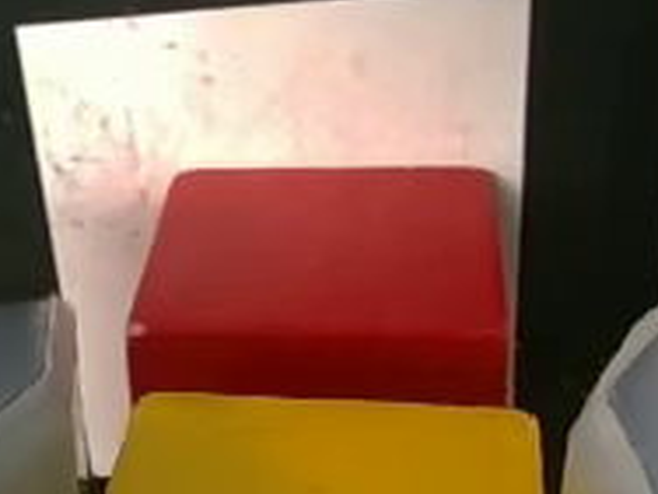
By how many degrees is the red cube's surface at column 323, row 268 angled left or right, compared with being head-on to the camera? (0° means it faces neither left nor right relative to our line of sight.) 1 deg left
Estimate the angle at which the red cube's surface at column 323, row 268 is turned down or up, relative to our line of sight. 60 deg up
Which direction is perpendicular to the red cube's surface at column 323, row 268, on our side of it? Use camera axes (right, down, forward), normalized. [-0.01, -0.88, -0.48]
